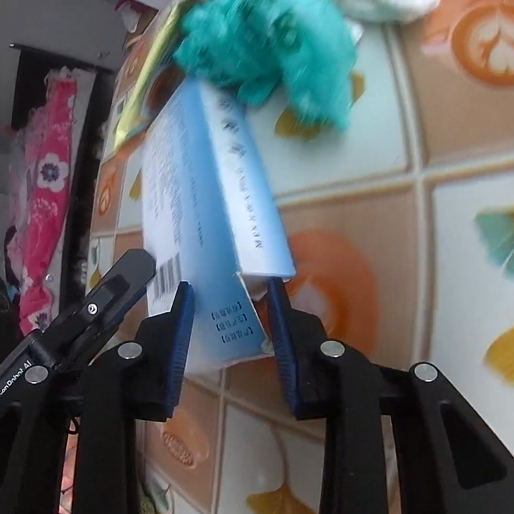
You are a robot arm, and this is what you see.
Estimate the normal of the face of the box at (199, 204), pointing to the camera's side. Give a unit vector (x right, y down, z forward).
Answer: [-0.67, -0.09, -0.74]
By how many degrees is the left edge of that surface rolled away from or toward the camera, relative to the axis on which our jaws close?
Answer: away from the camera by 48°
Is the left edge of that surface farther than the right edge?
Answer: yes
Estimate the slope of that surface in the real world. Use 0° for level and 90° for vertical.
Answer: 4°
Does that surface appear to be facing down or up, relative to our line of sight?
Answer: up
